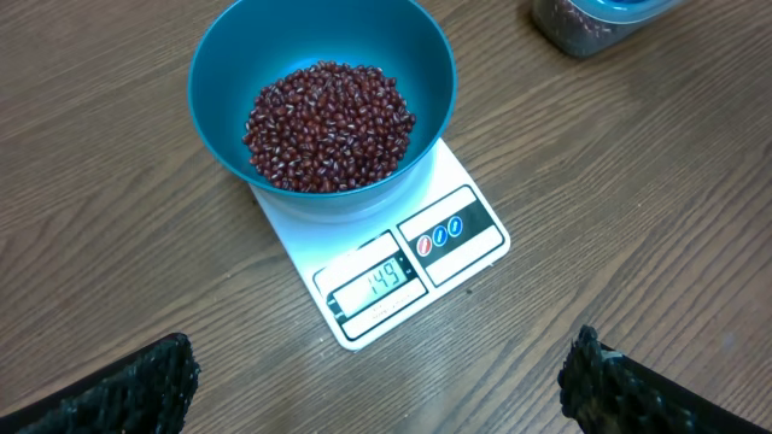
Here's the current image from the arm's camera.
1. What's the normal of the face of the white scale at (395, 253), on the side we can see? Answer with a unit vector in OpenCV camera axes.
[0.07, -0.25, -0.96]
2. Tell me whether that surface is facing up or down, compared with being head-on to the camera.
Up.
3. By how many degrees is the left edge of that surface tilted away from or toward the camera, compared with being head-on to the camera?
5 deg toward.
